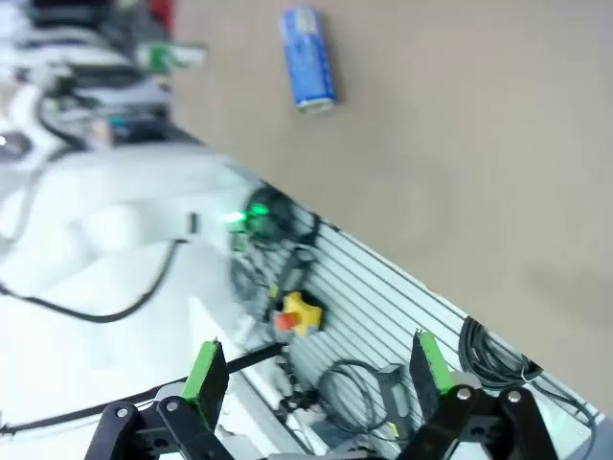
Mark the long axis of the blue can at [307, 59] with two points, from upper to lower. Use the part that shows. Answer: [296, 7] and [318, 111]
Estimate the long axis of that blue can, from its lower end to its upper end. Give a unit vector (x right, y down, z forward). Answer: x=-0.18, y=-0.98, z=-0.11
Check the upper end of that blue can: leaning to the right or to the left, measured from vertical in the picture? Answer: To the left
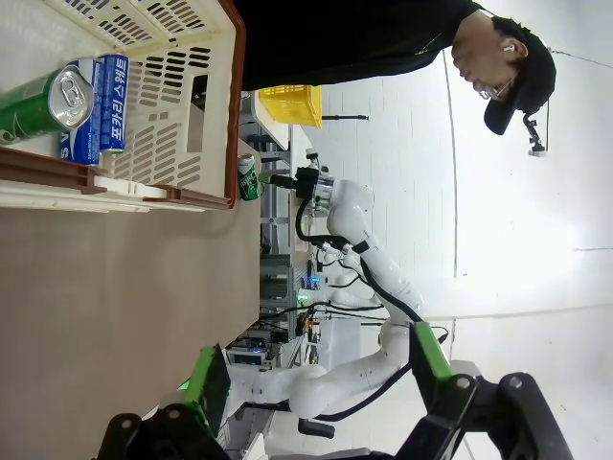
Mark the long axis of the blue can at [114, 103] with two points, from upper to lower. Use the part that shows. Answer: [118, 53] and [112, 152]
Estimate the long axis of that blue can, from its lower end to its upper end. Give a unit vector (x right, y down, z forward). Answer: x=0.00, y=-0.99, z=-0.15
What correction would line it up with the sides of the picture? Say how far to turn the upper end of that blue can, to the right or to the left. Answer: Turn it to the left by 3°
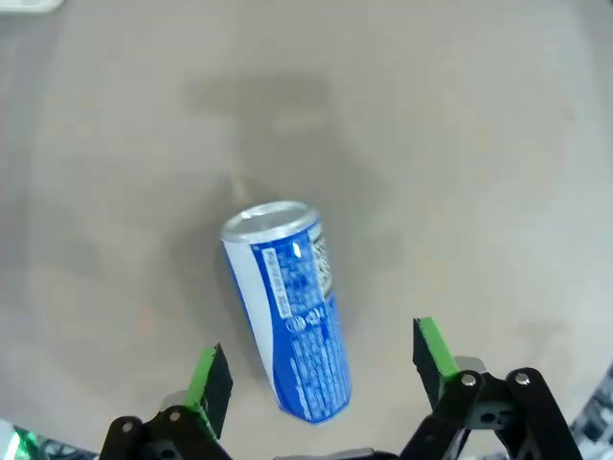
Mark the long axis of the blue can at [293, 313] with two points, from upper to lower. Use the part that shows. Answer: [268, 202] and [319, 423]
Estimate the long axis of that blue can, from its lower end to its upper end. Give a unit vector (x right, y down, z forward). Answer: x=-0.17, y=-0.93, z=-0.31
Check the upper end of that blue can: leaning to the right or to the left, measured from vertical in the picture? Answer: To the left
